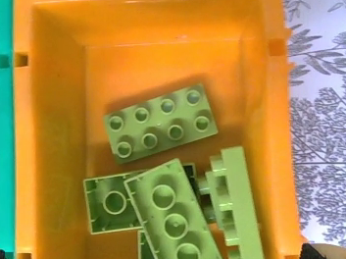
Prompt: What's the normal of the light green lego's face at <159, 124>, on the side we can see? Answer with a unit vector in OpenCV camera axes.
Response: [-0.05, -0.05, -1.00]

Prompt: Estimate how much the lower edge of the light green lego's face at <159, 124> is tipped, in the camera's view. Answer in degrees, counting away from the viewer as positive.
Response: -4

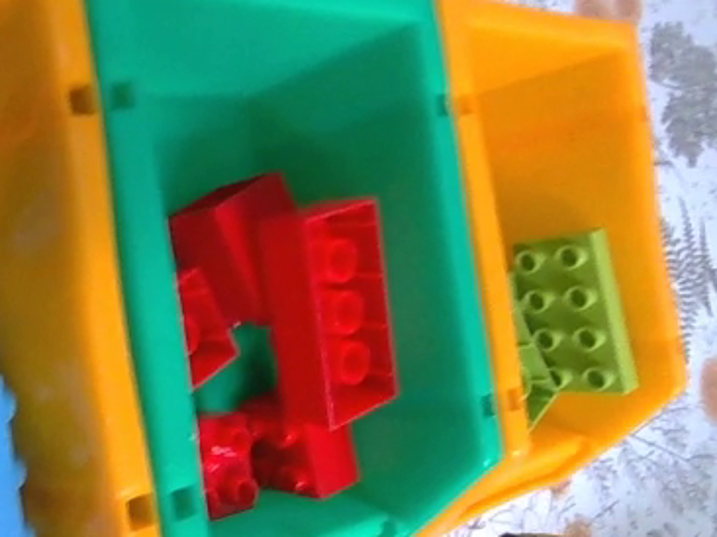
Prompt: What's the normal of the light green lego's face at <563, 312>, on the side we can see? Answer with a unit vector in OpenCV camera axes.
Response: [-0.61, 0.22, -0.76]

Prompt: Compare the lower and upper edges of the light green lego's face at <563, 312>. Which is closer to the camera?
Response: The upper edge

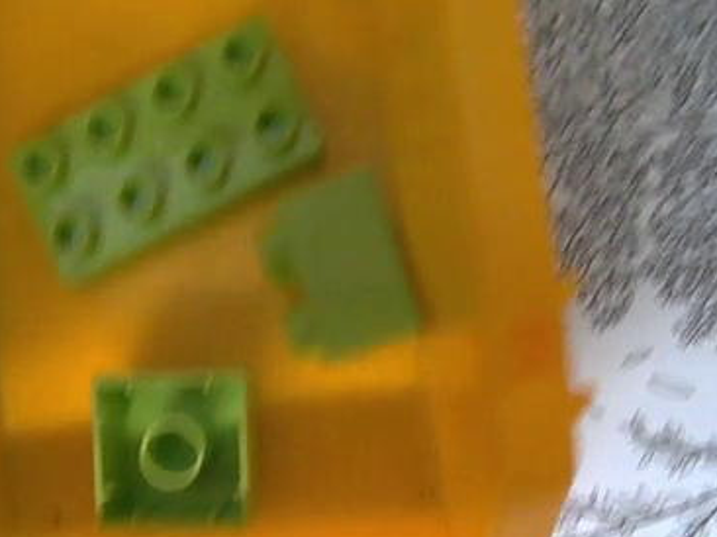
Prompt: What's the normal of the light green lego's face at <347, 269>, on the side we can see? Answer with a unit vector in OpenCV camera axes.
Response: [0.00, -0.17, -0.99]

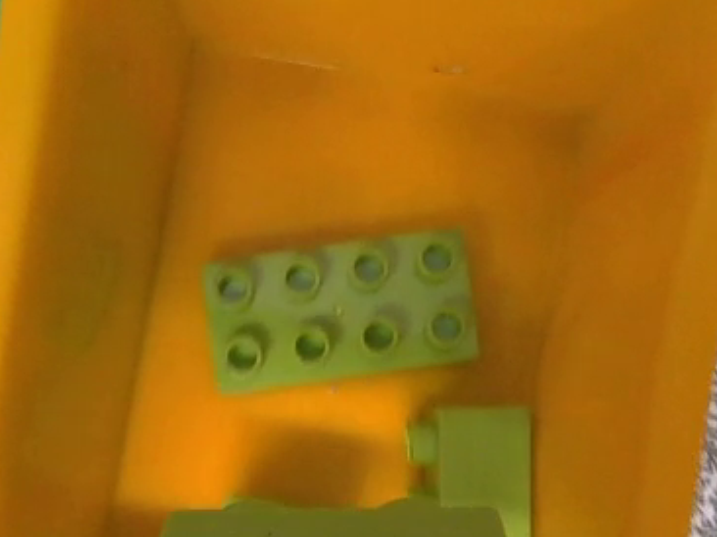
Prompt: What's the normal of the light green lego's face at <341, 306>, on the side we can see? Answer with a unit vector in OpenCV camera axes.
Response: [0.04, -0.18, -0.98]

